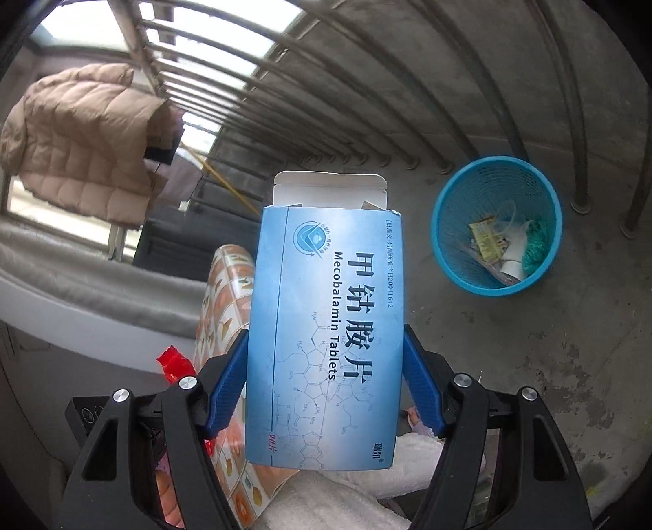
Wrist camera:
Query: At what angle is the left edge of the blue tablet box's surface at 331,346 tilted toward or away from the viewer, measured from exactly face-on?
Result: 1 deg toward
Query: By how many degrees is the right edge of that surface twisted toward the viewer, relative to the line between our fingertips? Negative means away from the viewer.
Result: 1
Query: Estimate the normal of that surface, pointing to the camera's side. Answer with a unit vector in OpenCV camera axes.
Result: (-0.01, -0.27, -0.96)
